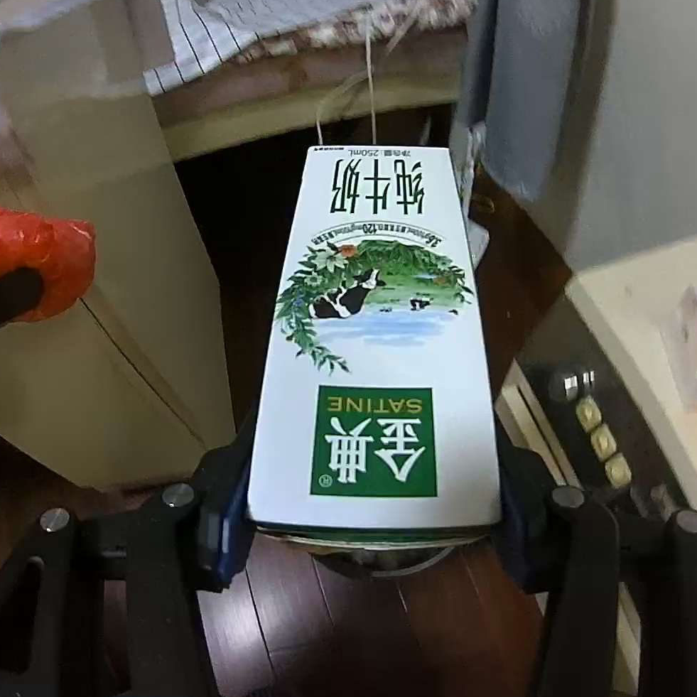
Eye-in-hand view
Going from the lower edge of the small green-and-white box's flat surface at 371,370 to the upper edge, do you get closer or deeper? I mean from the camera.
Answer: deeper
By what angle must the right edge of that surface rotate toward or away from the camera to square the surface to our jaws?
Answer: 0 degrees
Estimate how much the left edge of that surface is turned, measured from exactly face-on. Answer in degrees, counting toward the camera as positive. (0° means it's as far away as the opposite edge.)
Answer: 0
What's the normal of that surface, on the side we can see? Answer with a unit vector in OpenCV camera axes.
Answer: [-0.04, -0.48, -0.88]
